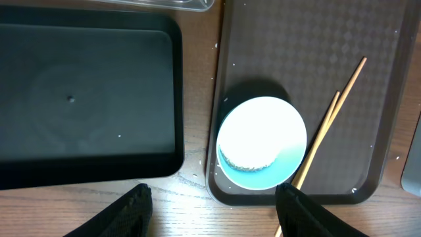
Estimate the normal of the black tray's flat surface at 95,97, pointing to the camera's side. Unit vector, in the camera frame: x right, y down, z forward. [0.18, 0.17, -0.97]
